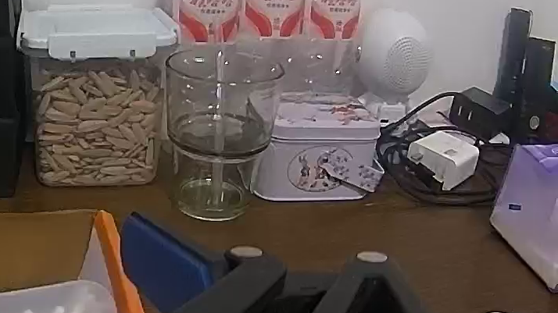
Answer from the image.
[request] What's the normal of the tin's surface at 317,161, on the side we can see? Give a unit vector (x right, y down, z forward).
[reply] [0.26, 0.31, -0.91]
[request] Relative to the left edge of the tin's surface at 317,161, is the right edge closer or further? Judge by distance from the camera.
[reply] Further
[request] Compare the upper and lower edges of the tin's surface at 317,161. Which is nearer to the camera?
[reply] The upper edge
